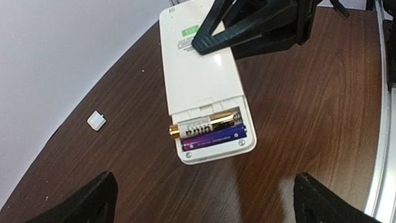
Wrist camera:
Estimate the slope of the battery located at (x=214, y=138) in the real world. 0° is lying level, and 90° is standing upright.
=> 0°
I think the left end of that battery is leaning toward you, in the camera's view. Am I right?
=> no
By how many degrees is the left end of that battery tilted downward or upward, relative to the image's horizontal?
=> down by 14°
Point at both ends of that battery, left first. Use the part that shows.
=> (x=182, y=146) and (x=246, y=130)
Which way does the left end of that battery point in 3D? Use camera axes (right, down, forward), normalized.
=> [-0.93, 0.26, 0.25]
